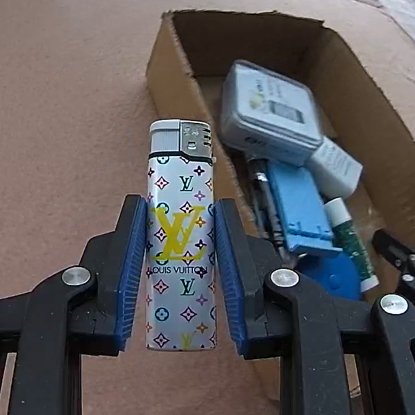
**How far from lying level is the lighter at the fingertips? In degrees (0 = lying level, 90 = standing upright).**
11°

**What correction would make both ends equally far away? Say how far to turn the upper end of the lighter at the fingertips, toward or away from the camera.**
Turn it toward the camera by 11°

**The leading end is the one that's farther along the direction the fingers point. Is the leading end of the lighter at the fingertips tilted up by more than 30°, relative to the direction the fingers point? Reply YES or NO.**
YES

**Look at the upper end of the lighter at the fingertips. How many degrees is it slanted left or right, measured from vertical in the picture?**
Right by 1°

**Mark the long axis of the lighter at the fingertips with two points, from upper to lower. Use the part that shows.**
(183, 119) and (180, 350)

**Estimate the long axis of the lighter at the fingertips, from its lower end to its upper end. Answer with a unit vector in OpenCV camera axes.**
[-0.01, -0.97, 0.25]

